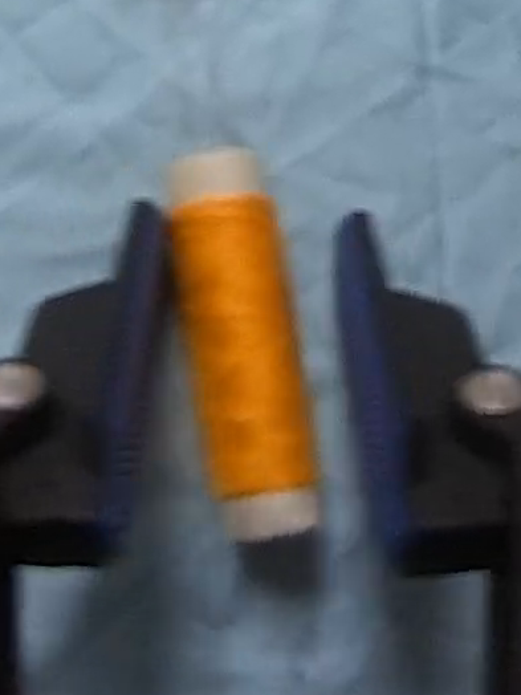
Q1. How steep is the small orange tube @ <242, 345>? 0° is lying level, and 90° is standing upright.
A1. 5 degrees.

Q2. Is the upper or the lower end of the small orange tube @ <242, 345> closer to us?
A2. The lower end.

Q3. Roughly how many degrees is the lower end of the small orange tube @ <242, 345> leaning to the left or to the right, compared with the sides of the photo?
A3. To the right by 9 degrees.

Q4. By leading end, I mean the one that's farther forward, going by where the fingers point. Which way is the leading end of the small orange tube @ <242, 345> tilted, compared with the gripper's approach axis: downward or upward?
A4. Upward.

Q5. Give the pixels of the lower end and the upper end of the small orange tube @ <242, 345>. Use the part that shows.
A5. <274, 538> and <211, 150>

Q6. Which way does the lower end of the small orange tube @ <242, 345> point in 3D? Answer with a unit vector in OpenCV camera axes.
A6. [0.16, 0.98, -0.15]

